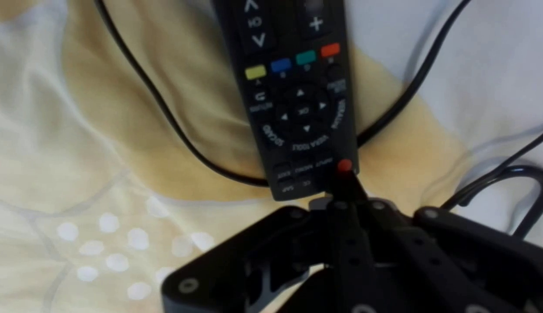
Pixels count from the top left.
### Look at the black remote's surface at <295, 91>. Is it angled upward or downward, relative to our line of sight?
downward

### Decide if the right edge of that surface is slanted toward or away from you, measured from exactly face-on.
away from me

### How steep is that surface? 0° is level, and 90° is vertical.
3°

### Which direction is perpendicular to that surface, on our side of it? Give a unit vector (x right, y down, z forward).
[0.12, 0.50, -0.86]

